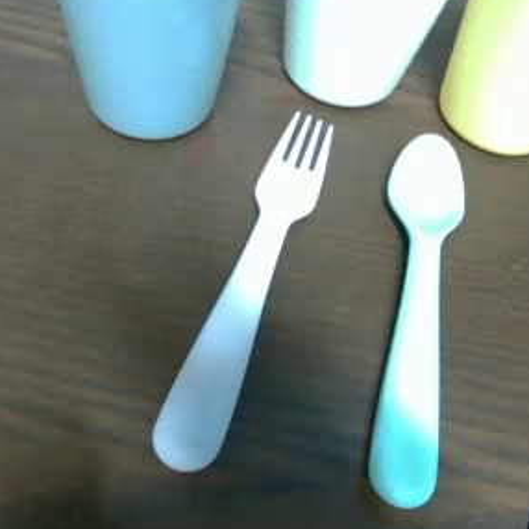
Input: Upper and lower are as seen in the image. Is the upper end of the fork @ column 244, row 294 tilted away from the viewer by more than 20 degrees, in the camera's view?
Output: Yep
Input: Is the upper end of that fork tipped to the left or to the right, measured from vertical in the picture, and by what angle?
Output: Right by 21 degrees
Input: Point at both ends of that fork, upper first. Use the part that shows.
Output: column 314, row 117 and column 175, row 470
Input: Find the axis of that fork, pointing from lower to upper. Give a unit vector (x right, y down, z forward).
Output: x=0.29, y=-0.76, z=0.58
